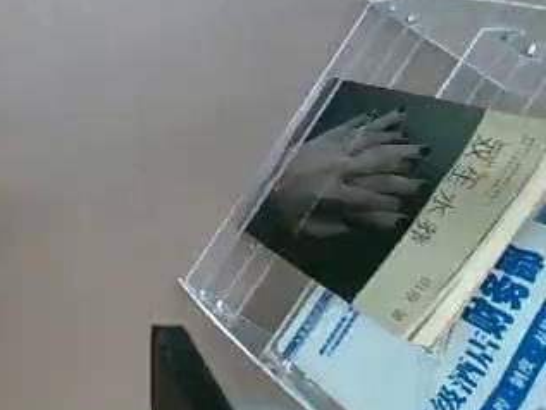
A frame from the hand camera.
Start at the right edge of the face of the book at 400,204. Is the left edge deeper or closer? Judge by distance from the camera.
deeper

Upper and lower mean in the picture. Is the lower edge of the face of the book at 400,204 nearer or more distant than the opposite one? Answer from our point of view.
nearer

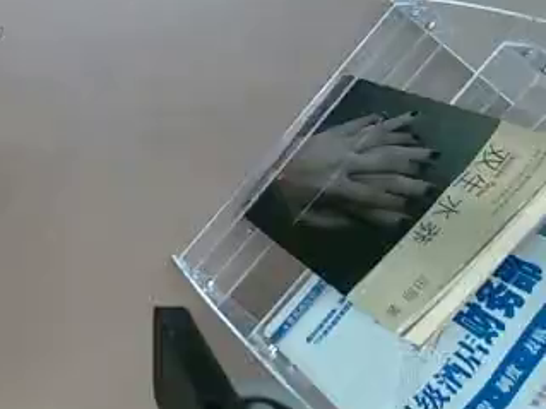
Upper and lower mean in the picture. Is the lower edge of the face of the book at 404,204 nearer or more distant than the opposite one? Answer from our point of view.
nearer

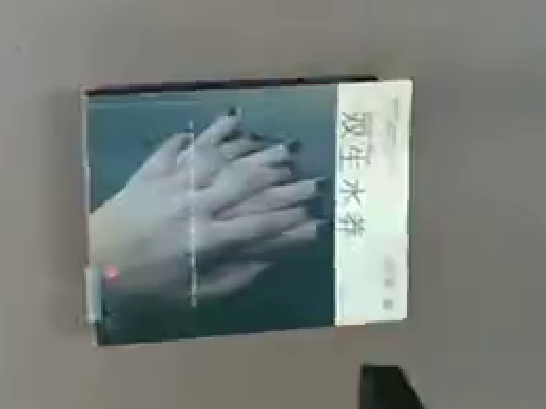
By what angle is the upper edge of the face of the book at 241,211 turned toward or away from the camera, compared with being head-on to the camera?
toward by 16°

